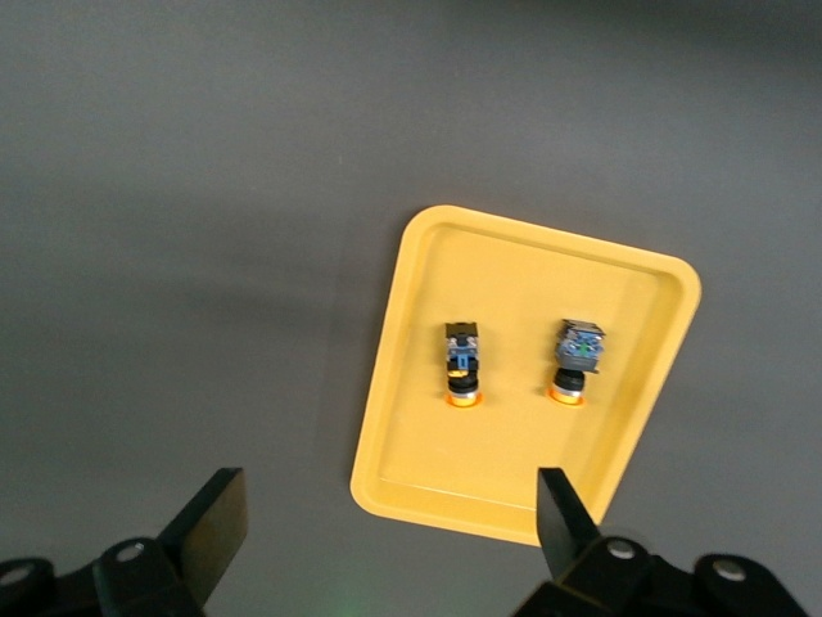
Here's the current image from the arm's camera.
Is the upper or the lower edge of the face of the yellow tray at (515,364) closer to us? upper
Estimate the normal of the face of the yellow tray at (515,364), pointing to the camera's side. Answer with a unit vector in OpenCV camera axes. [-0.04, 0.34, -0.94]
